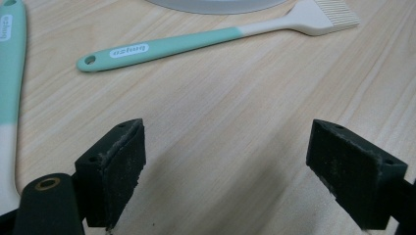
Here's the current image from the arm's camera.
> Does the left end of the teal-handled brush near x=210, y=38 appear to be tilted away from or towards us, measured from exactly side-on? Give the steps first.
Ends: left x=76, y=66; right x=359, y=9
Axis, right to left (right, down, forward): [-0.95, 0.26, -0.17]
Result: towards us
